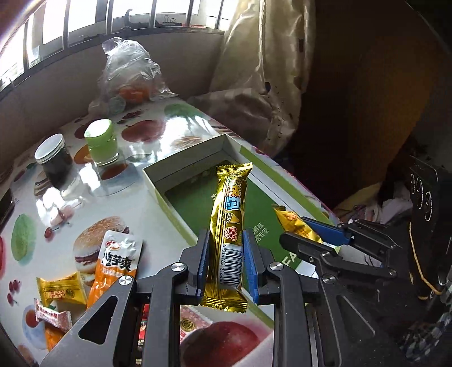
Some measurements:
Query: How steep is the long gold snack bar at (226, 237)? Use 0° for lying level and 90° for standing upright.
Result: 1°
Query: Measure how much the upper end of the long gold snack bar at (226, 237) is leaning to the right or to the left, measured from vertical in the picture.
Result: 3° to the right
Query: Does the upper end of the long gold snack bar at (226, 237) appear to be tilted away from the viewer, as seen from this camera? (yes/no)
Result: yes
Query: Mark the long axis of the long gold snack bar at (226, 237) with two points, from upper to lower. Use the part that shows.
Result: (230, 162) and (221, 311)
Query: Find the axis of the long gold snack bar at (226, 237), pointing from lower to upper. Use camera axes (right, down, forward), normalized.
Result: [0.05, -0.77, 0.64]
